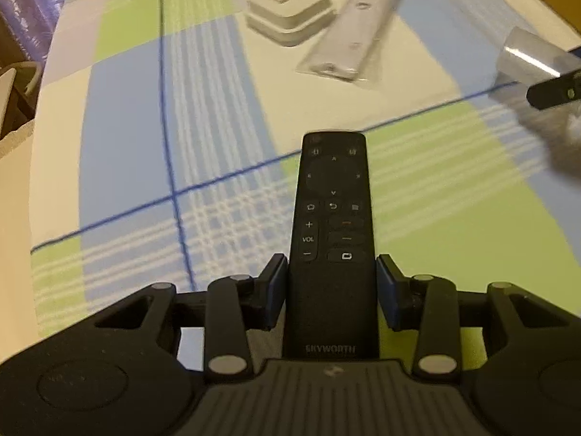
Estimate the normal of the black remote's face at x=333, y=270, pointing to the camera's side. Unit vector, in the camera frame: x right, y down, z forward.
[-0.11, -0.43, -0.89]
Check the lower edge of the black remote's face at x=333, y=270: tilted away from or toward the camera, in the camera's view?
toward
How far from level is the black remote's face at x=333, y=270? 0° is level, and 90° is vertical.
3°
